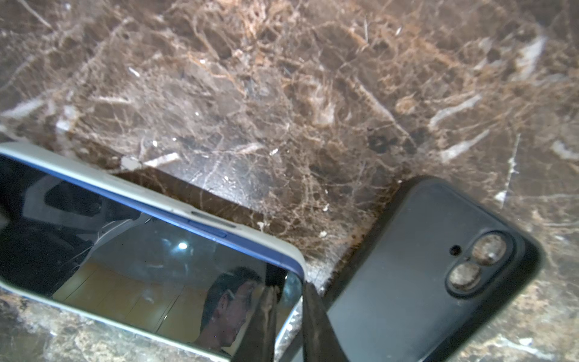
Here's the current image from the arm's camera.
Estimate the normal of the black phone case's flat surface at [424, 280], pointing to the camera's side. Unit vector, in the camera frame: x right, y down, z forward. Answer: x=0.00, y=0.28, z=-0.96
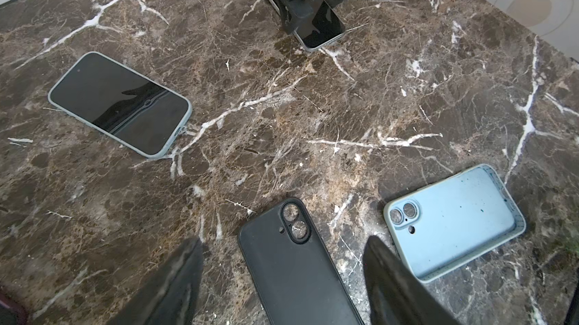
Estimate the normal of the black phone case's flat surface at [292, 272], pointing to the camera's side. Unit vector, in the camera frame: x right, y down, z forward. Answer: x=0.13, y=-0.21, z=-0.97
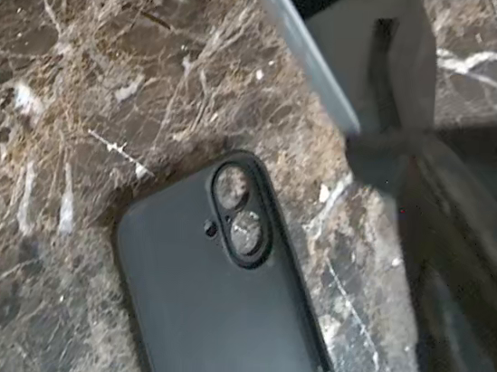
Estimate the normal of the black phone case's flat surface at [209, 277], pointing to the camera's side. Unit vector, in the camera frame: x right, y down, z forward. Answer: x=0.46, y=-0.01, z=-0.89
